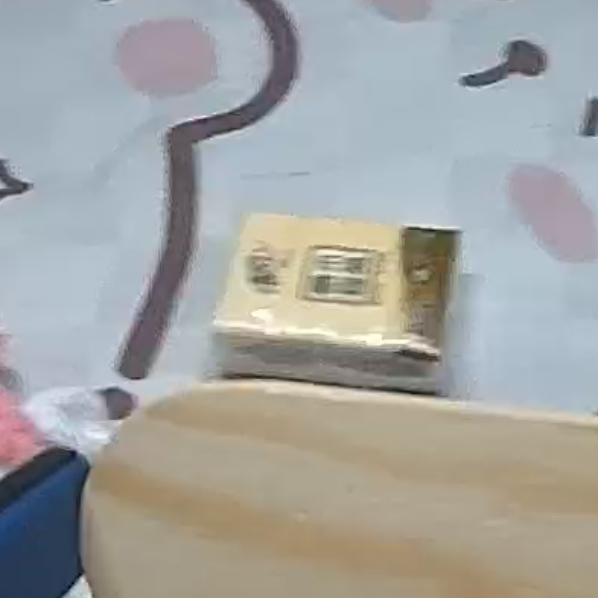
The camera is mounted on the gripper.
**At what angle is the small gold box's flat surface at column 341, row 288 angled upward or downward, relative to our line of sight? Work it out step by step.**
Normal (right, down, forward): (-0.09, -0.59, -0.80)
Result: 37° up.

